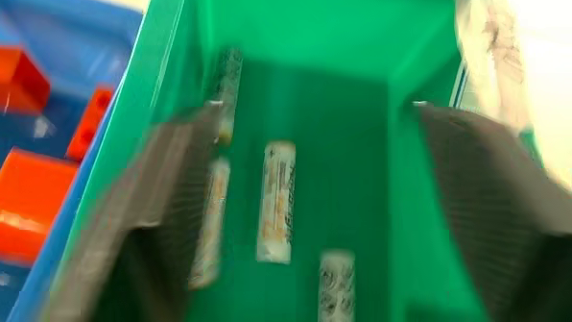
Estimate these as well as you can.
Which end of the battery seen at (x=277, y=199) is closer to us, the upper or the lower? the lower end
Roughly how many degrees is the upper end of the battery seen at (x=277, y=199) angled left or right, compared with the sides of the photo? right by 3°
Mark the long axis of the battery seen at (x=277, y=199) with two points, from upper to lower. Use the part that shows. (x=280, y=141) and (x=273, y=262)
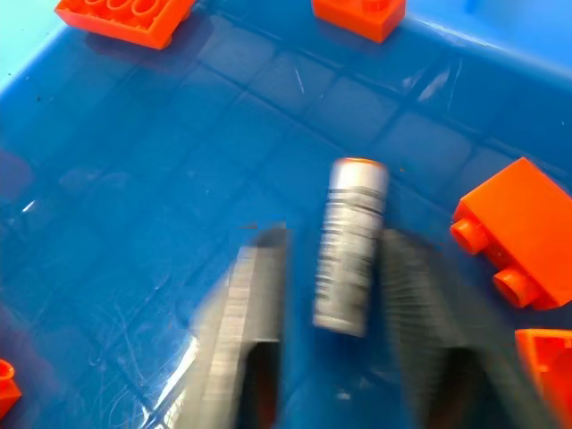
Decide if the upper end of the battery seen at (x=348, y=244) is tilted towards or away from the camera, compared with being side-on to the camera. away from the camera
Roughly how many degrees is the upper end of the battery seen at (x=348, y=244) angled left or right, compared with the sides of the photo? right by 7°
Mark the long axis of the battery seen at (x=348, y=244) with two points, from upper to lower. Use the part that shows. (x=359, y=158) and (x=337, y=332)
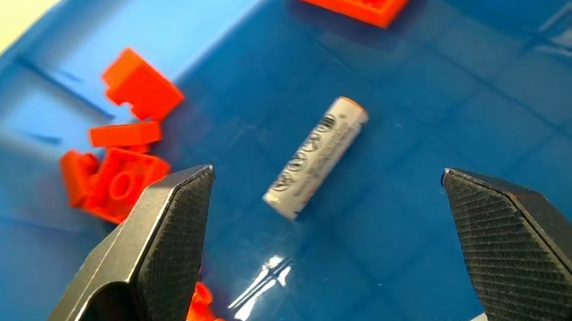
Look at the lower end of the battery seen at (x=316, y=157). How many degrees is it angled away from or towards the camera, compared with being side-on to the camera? towards the camera by 7°
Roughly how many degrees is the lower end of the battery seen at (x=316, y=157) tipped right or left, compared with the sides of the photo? left by 36°
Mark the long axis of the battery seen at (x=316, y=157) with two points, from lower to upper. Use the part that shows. (x=277, y=211) and (x=356, y=103)
